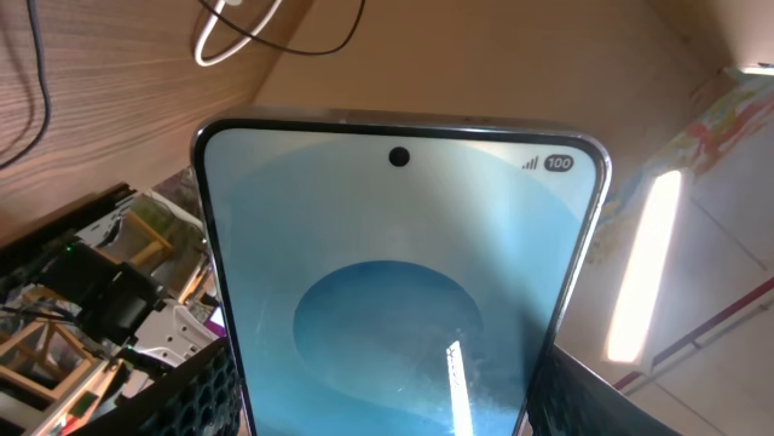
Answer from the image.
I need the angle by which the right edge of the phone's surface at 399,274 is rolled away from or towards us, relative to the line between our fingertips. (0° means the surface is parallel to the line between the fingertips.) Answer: 1 degree towards.
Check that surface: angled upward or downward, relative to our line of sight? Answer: Down.
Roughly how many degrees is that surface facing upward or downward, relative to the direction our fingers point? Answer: 0 degrees.
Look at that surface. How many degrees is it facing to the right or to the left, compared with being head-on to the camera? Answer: 0 degrees.
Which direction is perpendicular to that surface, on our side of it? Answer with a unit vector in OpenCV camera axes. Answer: [-0.02, 0.44, -0.90]
